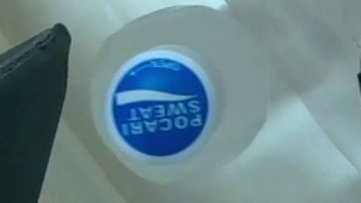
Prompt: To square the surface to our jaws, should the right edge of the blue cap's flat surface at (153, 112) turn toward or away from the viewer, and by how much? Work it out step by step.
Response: Normal (right, down, forward): [-0.07, 0.04, -1.00]
Line between the fingertips: [0.99, 0.02, -0.10]
Result: turn it toward the viewer by 2°

